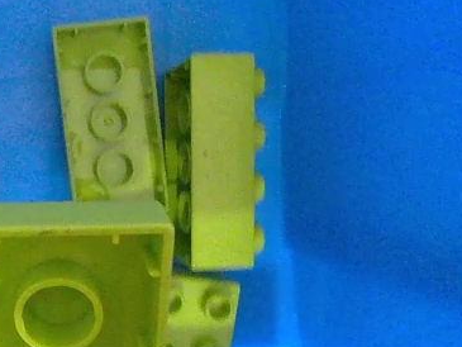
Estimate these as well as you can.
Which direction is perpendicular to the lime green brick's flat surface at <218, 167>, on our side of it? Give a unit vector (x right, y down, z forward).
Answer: x=0.34, y=0.06, z=-0.94
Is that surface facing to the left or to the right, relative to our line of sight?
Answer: to the right
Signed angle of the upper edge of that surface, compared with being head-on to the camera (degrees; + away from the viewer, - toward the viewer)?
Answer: -3
